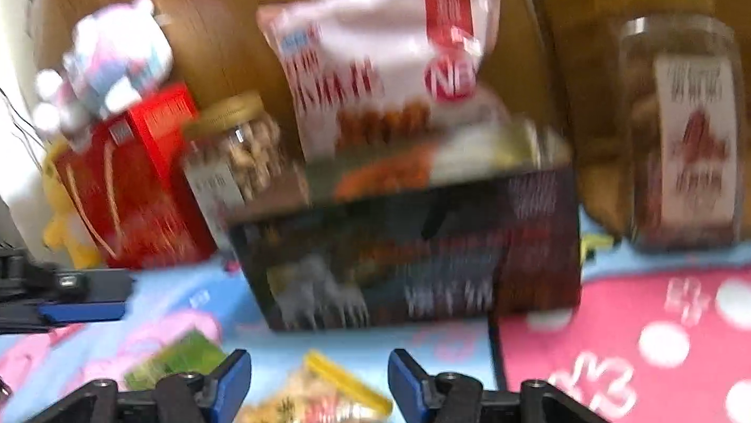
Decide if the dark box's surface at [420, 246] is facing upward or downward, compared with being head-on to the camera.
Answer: Down
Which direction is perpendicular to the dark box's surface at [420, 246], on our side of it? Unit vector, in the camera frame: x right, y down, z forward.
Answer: (-0.21, 0.40, -0.89)
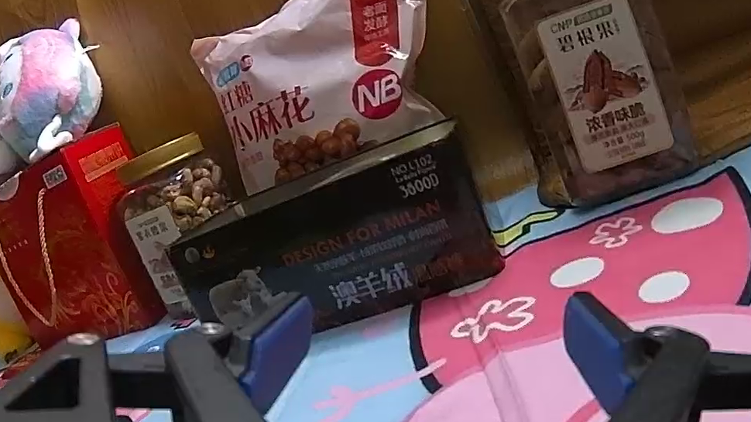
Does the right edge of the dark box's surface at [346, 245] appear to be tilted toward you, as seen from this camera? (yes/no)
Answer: Yes
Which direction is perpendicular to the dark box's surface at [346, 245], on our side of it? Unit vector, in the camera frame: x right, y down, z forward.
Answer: (-0.18, 0.27, -0.94)
